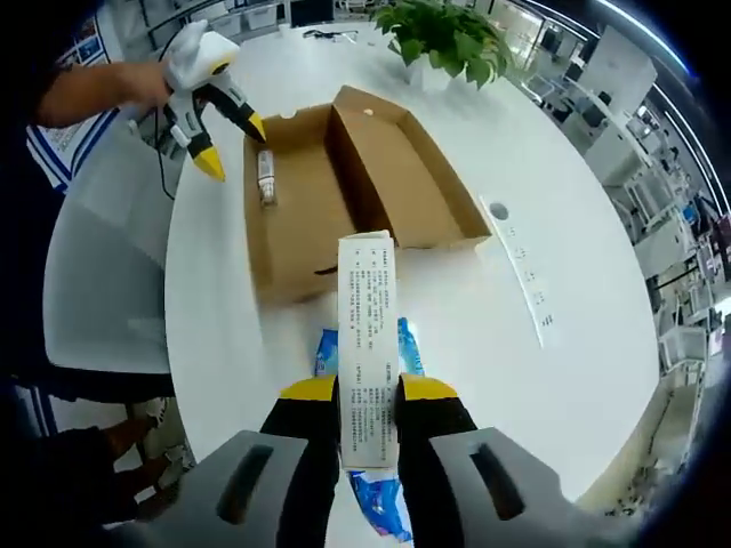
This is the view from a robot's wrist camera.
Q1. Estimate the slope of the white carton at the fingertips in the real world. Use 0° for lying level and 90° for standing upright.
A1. 2°

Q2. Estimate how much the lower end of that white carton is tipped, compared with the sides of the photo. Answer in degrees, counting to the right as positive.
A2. 1

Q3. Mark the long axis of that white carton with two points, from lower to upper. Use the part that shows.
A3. (368,469) and (366,231)

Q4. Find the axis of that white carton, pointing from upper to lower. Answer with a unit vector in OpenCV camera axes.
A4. [0.01, 0.95, -0.31]

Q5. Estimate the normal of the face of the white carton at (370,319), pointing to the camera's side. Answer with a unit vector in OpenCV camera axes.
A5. [-0.07, -0.28, -0.96]

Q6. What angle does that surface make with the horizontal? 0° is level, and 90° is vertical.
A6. 8°

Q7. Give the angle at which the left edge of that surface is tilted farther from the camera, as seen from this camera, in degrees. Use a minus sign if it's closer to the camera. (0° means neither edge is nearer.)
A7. 3

